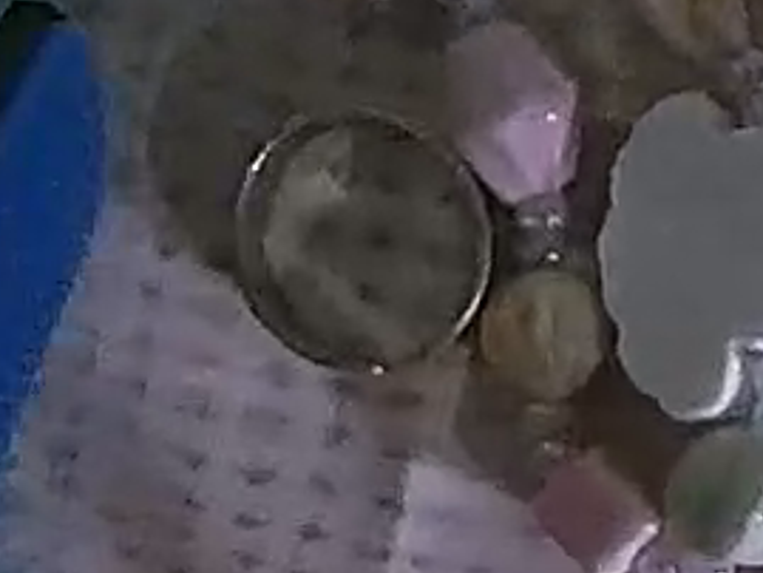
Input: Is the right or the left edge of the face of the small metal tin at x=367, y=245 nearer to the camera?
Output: The right edge
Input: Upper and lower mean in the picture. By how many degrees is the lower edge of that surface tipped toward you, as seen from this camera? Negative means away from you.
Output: -3
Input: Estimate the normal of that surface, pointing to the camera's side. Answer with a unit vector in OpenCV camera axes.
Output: x=-0.25, y=0.08, z=-0.96
